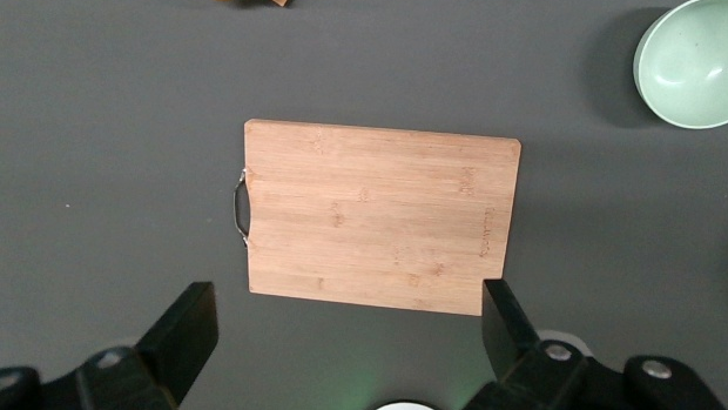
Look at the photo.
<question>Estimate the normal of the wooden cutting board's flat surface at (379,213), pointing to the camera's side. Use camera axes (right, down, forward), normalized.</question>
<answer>[-0.12, 0.40, -0.91]</answer>
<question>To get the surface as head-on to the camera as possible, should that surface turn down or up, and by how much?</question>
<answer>turn it 25 degrees up</answer>
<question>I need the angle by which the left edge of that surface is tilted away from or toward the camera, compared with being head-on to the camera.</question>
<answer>5 degrees away from the camera</answer>
